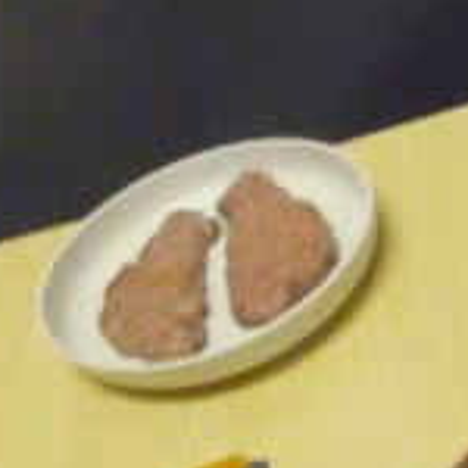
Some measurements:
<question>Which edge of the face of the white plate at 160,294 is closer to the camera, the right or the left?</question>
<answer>right</answer>
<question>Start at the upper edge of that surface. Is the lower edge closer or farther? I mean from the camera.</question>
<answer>closer</answer>
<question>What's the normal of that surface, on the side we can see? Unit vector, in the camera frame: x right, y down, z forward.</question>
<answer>(-0.42, -0.72, -0.55)</answer>
